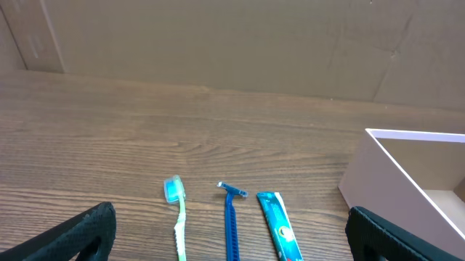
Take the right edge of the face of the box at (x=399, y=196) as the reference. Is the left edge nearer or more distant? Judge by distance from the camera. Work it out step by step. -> Normal (right, down, forward): (-1.00, -0.08, -0.04)
Result: more distant
